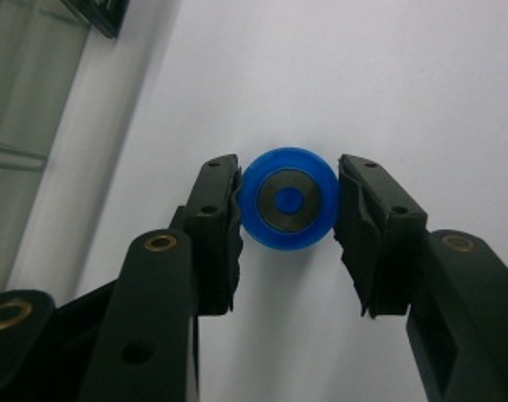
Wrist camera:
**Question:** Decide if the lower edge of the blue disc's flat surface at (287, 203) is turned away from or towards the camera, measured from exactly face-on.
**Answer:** away

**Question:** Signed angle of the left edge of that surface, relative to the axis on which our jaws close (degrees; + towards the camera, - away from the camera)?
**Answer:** -2

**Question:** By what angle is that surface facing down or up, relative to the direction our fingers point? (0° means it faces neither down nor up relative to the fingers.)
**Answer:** 3° up

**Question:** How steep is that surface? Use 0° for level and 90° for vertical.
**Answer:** 14°

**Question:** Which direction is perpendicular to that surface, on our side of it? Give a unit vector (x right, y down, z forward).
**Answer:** (-0.07, 0.25, -0.97)

